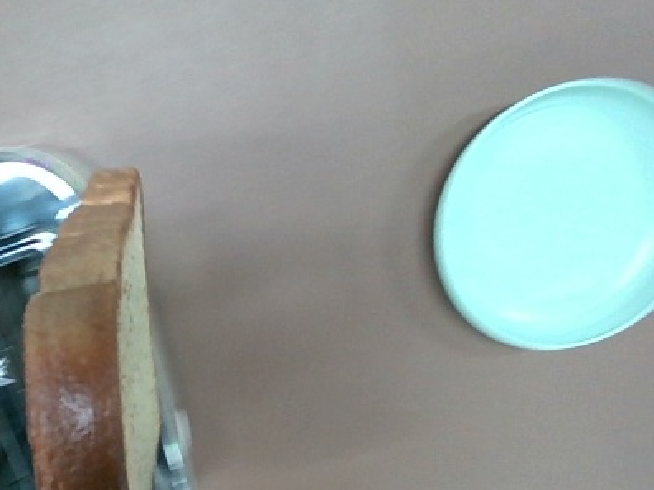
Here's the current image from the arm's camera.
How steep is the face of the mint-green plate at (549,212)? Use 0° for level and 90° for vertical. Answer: 0°
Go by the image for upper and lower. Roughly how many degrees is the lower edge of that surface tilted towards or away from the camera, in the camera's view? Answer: away by 8°
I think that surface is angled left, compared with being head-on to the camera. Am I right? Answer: no
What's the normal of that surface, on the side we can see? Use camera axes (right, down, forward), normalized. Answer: (0.29, 0.15, -0.95)
